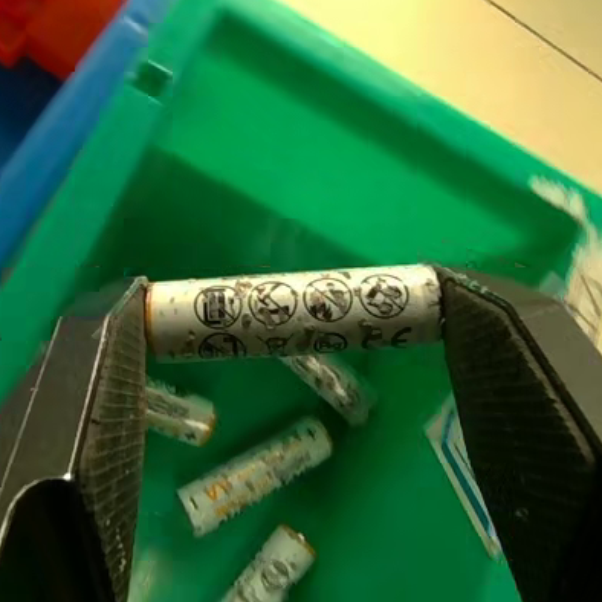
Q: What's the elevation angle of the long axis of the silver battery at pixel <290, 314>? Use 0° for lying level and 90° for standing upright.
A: 23°
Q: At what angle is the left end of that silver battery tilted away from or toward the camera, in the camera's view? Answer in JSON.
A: {"direction": "toward", "degrees": 4}
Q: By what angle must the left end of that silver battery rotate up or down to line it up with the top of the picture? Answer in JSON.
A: {"turn": "up", "degrees": 5}
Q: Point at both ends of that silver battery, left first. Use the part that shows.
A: <148, 327> and <440, 301>
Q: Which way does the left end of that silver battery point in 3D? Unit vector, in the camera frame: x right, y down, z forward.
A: (-0.99, 0.10, -0.08)
